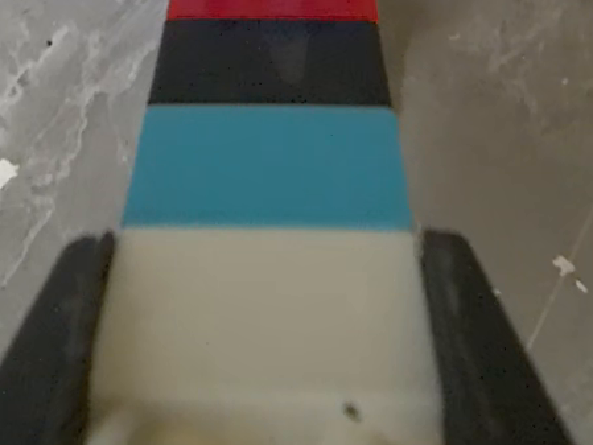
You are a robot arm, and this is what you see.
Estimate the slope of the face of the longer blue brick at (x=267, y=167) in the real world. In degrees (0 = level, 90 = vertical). 88°.
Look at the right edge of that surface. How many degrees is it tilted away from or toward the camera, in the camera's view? 1° away from the camera.
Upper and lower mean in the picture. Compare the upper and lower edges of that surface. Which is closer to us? The lower edge.
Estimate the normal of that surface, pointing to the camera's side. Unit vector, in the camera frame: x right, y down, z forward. (0.02, -0.75, -0.66)
